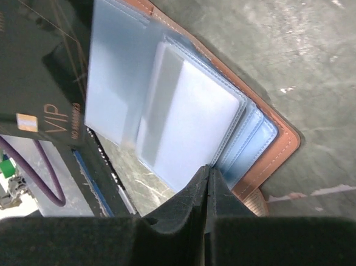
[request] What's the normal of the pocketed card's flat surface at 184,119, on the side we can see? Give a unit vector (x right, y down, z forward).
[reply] x=-0.65, y=0.36, z=-0.67
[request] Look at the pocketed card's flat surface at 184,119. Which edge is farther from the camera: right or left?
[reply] Left
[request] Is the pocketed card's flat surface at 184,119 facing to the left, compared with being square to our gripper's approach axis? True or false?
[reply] True
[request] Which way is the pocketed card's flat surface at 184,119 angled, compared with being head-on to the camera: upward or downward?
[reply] Down
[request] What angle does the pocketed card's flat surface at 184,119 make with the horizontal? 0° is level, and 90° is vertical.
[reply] 5 degrees
